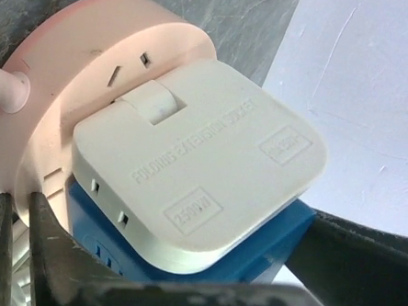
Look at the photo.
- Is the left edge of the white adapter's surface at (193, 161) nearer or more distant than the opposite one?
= nearer
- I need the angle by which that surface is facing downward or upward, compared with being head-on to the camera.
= up by 35 degrees
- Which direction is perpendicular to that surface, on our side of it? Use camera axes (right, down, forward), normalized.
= [0.30, -0.56, -0.77]
